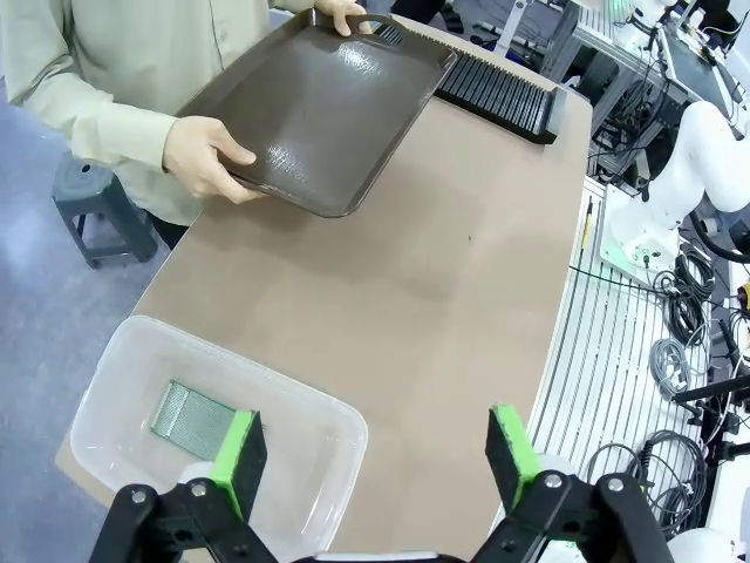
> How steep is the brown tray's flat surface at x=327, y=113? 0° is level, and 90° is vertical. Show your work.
Normal (right, down, forward): (0.08, -0.43, -0.90)
Up: (0.14, -0.40, -0.90)
Result: 4 deg
